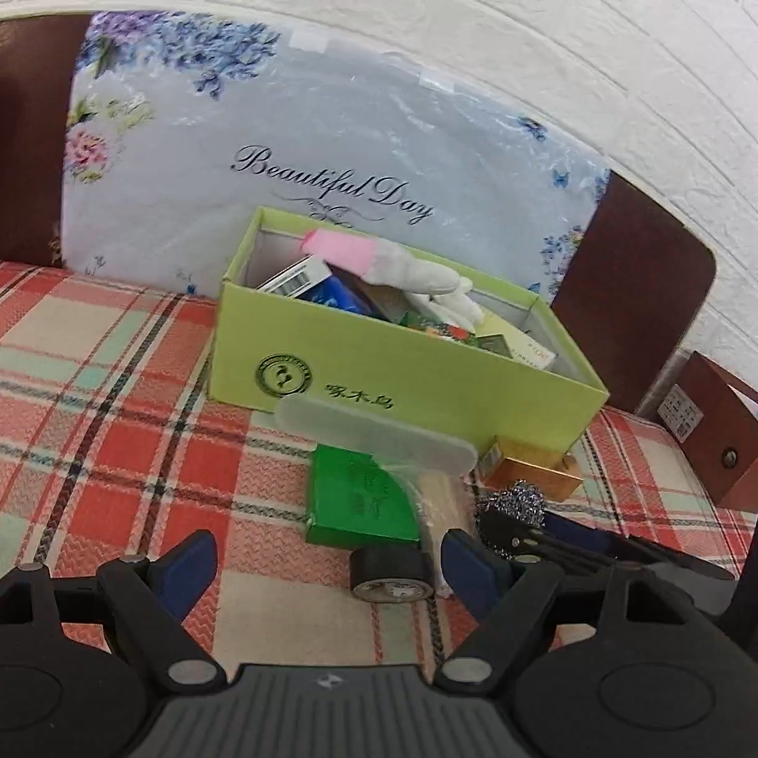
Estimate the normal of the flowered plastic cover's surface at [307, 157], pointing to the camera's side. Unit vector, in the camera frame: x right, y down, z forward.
x=0.11, y=0.57, z=-0.81

